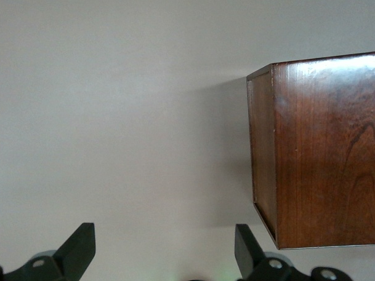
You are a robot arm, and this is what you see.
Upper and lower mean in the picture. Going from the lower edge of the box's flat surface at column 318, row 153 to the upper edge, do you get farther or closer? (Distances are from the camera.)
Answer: closer
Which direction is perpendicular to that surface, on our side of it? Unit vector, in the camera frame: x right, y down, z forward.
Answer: x=-0.05, y=0.15, z=-0.99
